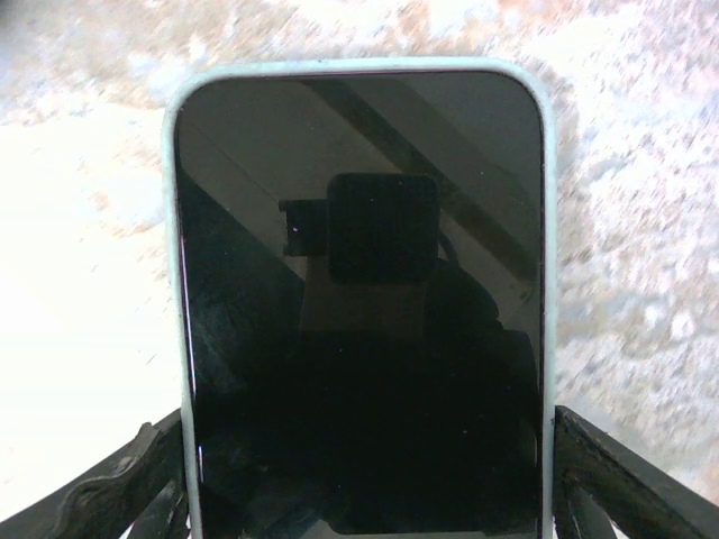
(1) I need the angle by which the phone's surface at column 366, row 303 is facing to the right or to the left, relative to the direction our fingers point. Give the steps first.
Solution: Normal (right, down, forward): (0.01, 0.07, -1.00)
Fingers: (0.02, -0.44, 0.90)
Result: 2° to the right
